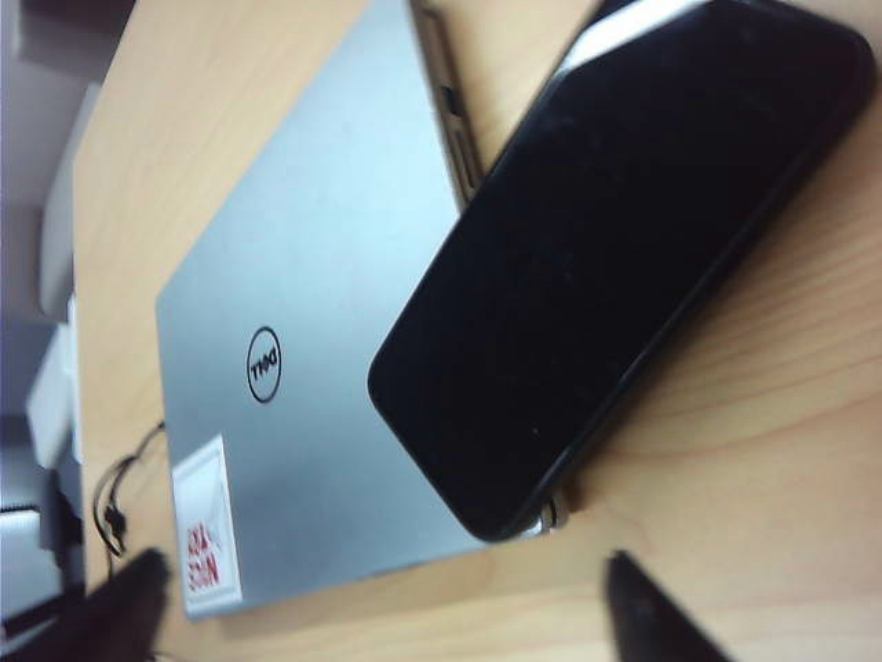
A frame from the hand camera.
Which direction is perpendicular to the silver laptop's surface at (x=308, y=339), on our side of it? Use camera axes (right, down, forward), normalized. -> x=-0.75, y=-0.05, z=-0.65
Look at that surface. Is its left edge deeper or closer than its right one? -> deeper
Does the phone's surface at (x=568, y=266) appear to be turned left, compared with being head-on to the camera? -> yes
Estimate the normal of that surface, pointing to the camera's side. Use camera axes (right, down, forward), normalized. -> x=-0.65, y=-0.12, z=-0.75
